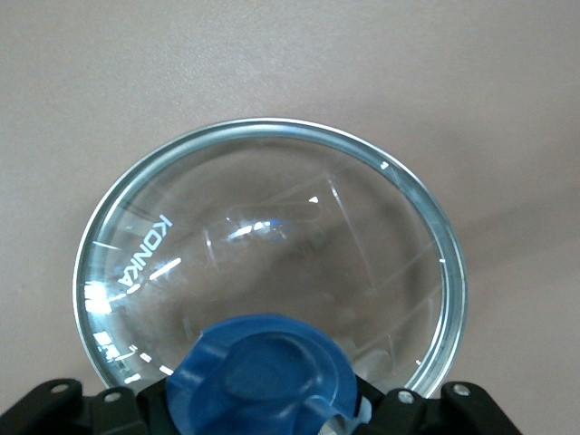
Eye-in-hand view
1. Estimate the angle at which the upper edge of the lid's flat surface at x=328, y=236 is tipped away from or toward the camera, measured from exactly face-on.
toward by 13°
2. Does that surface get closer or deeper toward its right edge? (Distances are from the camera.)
deeper
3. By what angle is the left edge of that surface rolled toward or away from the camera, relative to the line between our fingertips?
toward by 5°
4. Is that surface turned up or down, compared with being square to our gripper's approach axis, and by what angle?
down by 5°
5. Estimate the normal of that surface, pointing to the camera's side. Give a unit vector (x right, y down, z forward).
[0.08, 0.16, -0.98]
